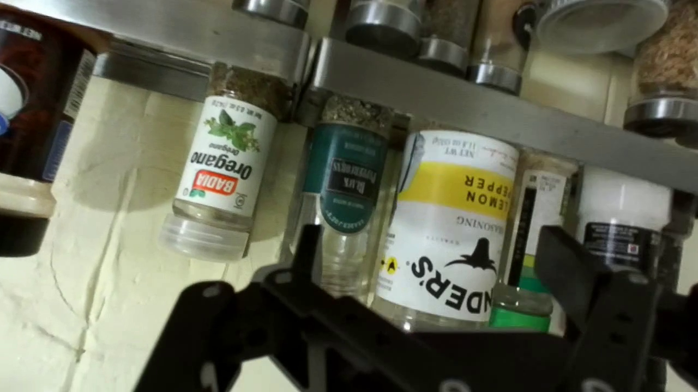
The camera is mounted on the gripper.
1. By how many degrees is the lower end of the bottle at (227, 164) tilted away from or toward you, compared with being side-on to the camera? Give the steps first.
Ends: lower (203, 259); upper (251, 68)
Axis, upper to lower (right, down, forward): x=-0.21, y=0.97, z=-0.10
Result: 6 degrees toward me.
